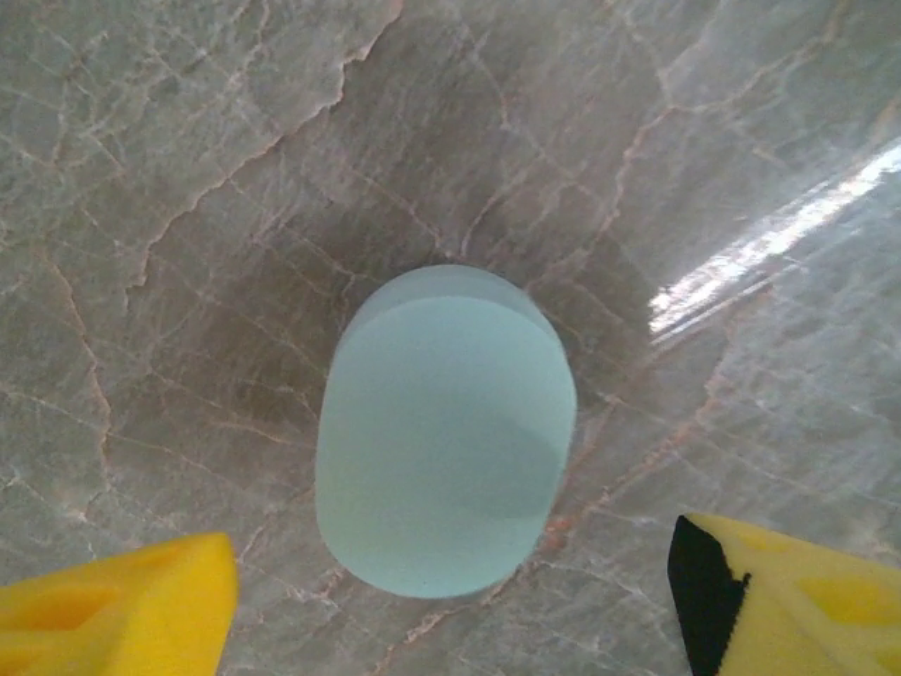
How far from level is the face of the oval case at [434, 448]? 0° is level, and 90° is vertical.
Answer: 3°
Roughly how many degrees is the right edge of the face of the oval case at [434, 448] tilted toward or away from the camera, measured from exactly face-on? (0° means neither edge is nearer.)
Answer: Toward the camera by 3°
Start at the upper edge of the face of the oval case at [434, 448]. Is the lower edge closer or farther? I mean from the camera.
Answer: Farther
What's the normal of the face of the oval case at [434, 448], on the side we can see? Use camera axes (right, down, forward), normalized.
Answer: x=-0.01, y=0.35, z=-0.93
